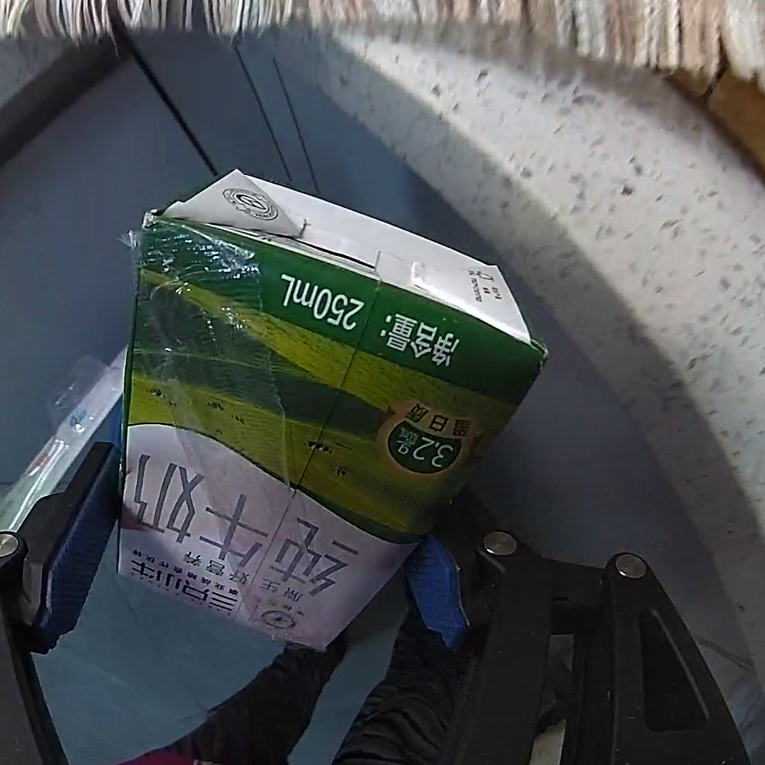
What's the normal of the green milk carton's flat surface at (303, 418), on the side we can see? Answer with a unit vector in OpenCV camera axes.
[-0.06, 0.46, -0.89]
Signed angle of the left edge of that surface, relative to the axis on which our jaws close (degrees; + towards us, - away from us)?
-18
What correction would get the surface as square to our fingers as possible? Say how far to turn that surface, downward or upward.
turn it 7° up
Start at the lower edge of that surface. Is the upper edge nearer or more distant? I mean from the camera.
nearer
